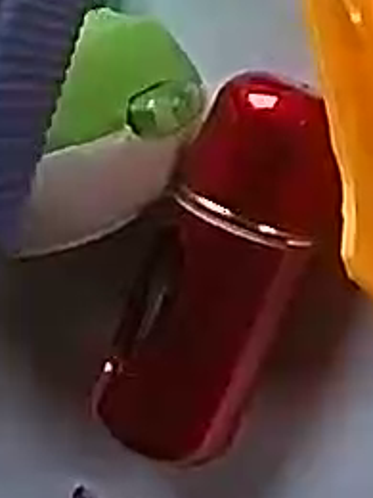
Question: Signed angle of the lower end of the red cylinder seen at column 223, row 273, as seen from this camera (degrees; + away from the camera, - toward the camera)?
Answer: 16

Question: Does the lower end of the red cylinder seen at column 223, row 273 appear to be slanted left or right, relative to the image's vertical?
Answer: Left

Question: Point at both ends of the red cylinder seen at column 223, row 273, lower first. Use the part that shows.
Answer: column 149, row 459 and column 294, row 84

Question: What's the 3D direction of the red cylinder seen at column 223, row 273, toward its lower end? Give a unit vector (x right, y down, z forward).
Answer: (-0.33, 0.91, 0.26)

